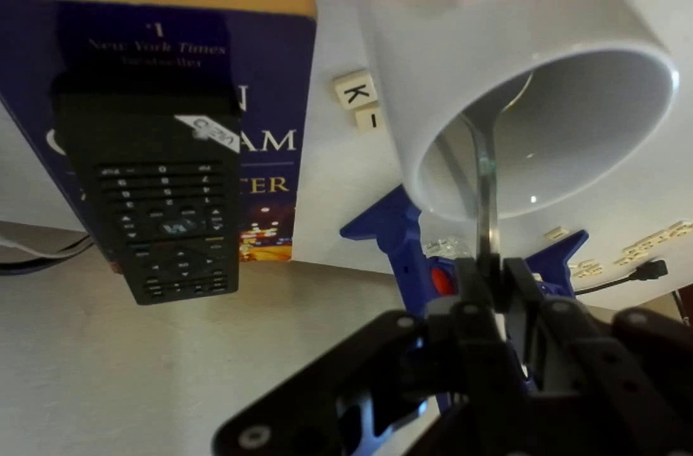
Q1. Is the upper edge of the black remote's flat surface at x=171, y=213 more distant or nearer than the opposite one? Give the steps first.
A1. Normal (right, down, forward): (0.19, 0.85, -0.49)
Result: Nearer.

